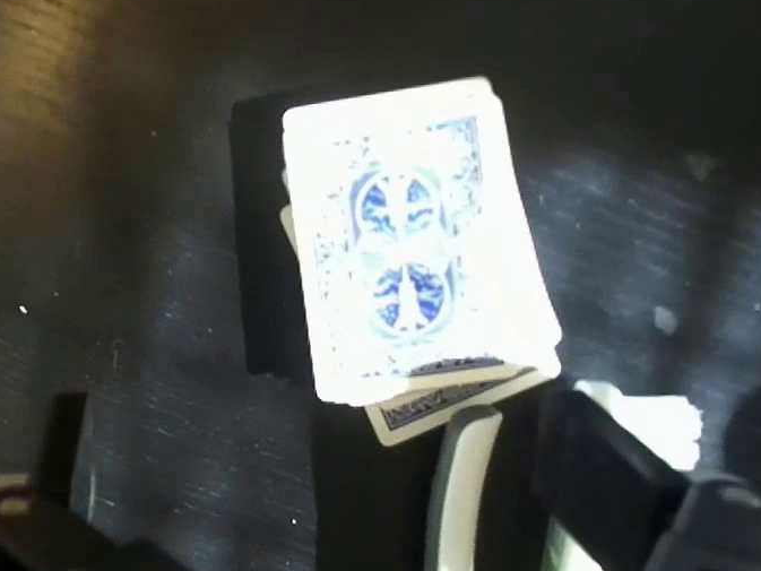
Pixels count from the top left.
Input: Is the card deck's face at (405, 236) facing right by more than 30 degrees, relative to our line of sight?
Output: no
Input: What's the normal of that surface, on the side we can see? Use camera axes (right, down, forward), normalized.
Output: x=0.23, y=0.04, z=-0.97
